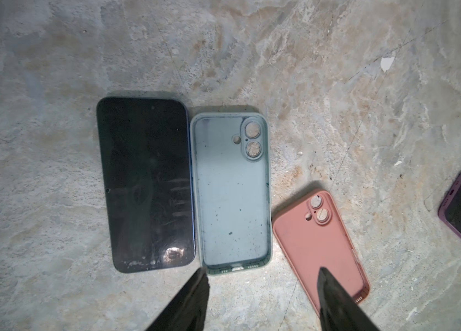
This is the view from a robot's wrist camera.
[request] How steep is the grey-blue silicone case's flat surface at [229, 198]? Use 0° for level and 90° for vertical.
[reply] 1°
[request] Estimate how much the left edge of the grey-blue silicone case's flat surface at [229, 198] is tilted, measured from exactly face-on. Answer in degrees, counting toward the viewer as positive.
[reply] 2
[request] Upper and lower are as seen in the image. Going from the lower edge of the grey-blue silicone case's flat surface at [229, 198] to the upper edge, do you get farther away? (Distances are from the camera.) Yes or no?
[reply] No
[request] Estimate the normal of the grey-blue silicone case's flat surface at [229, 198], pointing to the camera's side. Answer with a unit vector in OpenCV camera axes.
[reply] x=0.04, y=0.08, z=-1.00
